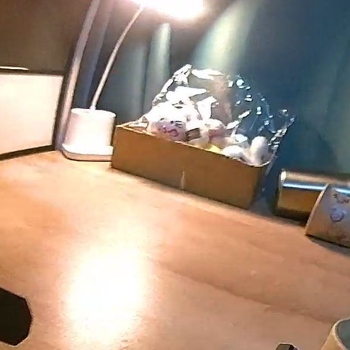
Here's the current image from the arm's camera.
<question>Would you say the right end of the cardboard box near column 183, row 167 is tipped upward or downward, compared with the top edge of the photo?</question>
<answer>Downward.</answer>
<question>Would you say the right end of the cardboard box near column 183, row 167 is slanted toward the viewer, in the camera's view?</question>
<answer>Yes.</answer>
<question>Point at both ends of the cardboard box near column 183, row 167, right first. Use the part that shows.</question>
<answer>column 258, row 191 and column 109, row 144</answer>
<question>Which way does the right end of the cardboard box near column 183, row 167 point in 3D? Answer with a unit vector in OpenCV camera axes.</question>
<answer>[0.88, 0.29, -0.38]</answer>
